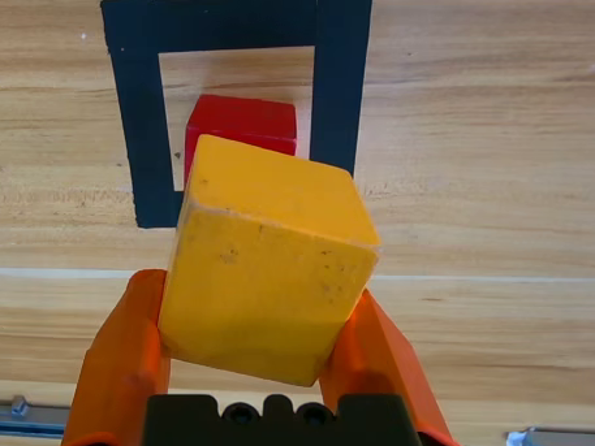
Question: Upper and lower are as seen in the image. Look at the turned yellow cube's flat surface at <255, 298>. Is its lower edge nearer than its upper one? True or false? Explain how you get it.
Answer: Normal (right, down, forward): x=0.09, y=0.49, z=-0.87
Result: False.

